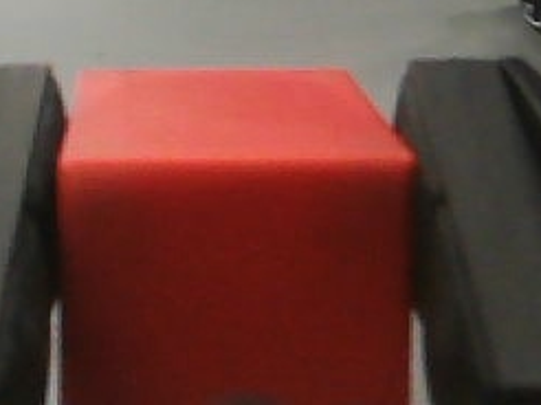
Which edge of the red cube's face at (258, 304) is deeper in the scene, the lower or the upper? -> lower
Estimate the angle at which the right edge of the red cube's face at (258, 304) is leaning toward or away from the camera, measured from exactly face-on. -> 3 degrees away
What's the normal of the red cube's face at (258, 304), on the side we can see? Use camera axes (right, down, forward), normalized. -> (0.06, 0.37, -0.93)
